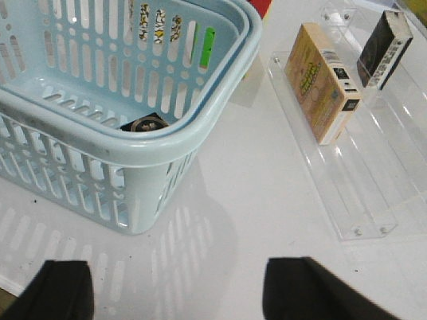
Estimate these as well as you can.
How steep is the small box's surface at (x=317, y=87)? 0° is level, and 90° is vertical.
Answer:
90 degrees
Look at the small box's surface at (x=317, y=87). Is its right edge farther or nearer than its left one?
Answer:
nearer
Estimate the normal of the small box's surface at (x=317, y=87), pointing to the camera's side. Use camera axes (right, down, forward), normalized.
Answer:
x=-0.96, y=0.04, z=-0.27
